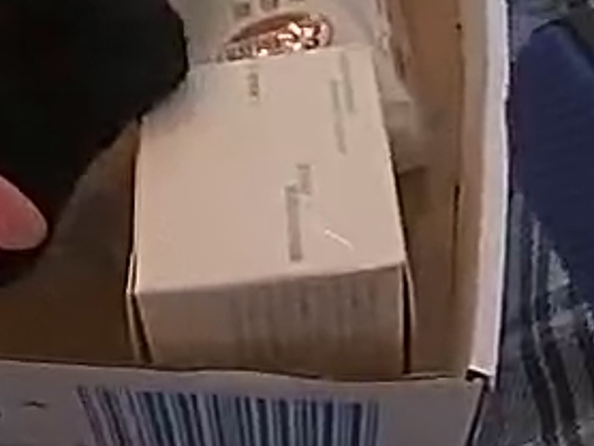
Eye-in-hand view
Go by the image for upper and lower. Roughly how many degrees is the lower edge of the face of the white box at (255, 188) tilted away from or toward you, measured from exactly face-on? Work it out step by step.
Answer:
Normal (right, down, forward): [-0.06, -0.61, -0.79]
Result: toward by 39°
